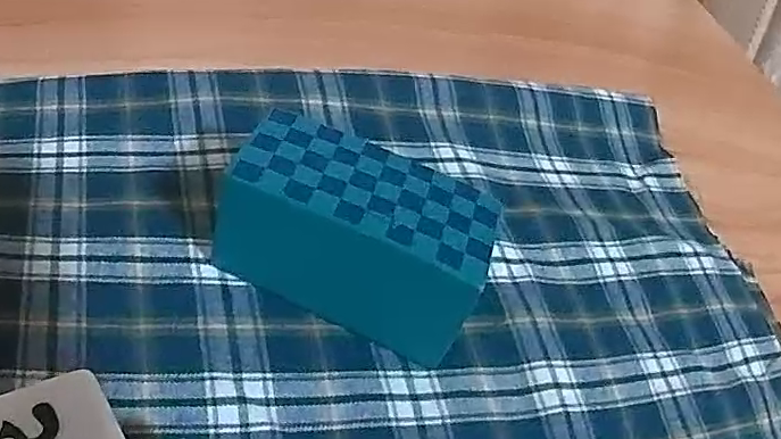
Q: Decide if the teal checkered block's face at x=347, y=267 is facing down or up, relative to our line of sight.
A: down
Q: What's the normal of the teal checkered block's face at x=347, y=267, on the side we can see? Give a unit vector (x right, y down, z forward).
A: x=-0.24, y=0.57, z=-0.78
